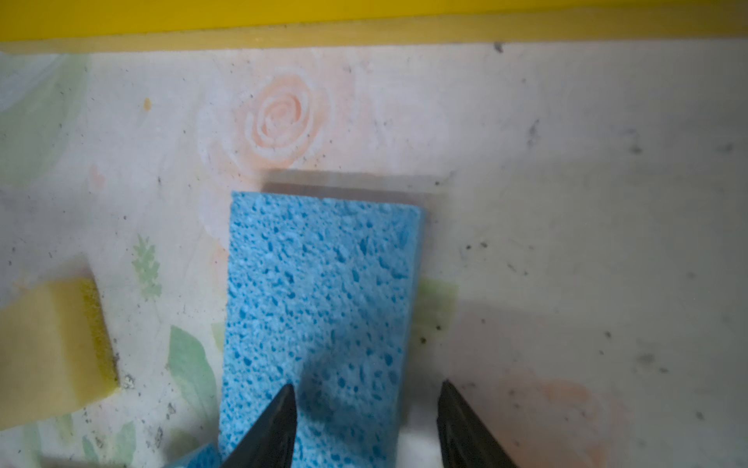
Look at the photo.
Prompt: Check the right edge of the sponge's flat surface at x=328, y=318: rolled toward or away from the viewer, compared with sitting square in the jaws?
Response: toward

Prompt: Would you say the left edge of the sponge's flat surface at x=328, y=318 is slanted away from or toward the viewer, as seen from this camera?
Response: away

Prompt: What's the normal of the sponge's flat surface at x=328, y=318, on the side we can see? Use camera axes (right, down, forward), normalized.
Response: x=-0.32, y=0.00, z=-0.95

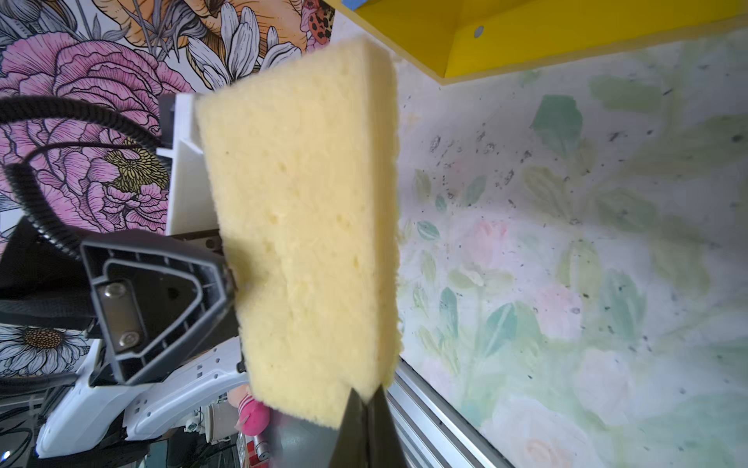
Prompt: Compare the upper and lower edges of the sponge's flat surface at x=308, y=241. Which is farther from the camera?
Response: the lower edge

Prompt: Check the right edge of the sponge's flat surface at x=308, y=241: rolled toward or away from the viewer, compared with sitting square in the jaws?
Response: toward

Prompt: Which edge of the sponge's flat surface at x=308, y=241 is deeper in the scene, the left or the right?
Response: the left edge

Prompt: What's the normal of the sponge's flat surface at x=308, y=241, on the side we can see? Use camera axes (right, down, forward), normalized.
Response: x=-0.45, y=0.16, z=-0.88

